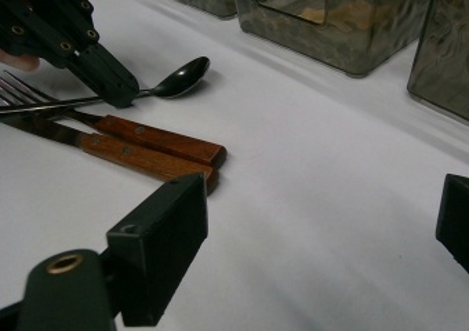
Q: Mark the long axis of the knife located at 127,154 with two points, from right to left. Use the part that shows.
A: 218,180 and 3,119
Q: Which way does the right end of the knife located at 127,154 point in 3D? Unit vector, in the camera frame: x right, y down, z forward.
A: x=0.84, y=0.22, z=-0.50
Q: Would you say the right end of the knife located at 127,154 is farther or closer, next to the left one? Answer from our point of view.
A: closer
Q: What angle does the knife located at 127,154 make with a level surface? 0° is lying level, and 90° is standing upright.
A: 2 degrees
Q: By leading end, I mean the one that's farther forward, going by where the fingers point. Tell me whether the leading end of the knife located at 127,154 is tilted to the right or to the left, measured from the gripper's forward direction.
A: to the left
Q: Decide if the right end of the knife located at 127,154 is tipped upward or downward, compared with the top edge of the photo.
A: downward
